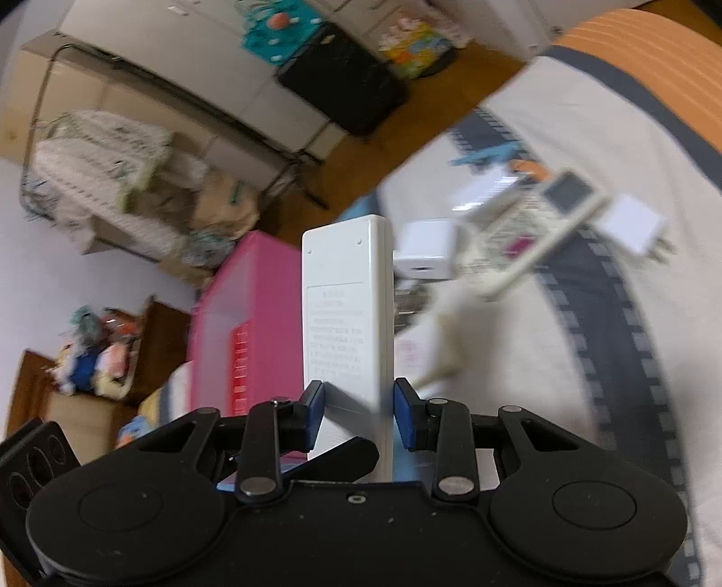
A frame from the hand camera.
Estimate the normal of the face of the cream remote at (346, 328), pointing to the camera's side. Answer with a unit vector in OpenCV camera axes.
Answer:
x=-0.53, y=-0.04, z=-0.85
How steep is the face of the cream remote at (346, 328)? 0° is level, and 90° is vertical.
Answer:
27°
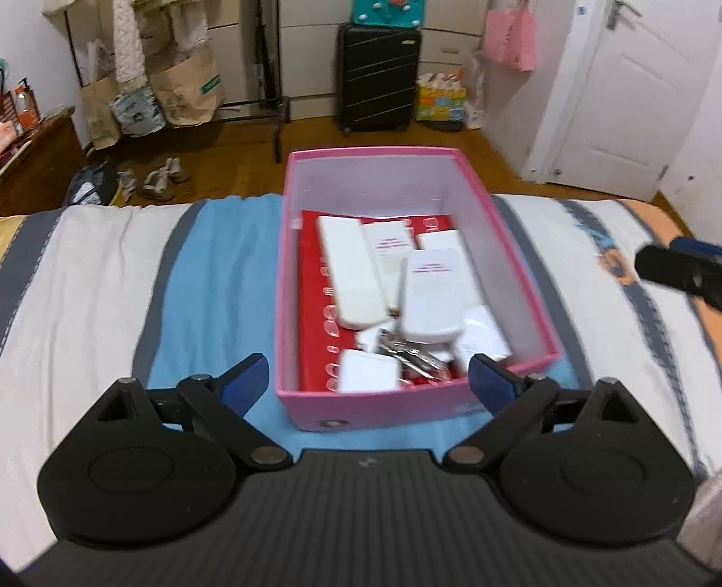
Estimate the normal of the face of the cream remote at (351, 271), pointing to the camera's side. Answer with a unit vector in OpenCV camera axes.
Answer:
x=0.22, y=-0.52, z=-0.82
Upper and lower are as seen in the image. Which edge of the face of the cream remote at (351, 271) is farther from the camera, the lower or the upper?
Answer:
the upper edge
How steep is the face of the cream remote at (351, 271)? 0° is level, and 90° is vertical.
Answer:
11°
